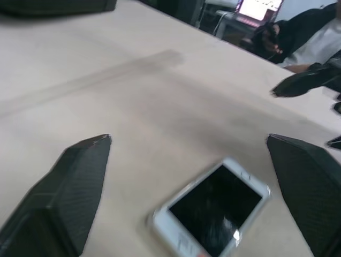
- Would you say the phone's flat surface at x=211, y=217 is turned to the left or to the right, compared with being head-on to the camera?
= Right
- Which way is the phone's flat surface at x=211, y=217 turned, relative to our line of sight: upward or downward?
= Up
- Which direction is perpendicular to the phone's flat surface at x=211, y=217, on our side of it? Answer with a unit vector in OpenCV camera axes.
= x=0.27, y=-0.75, z=-0.61
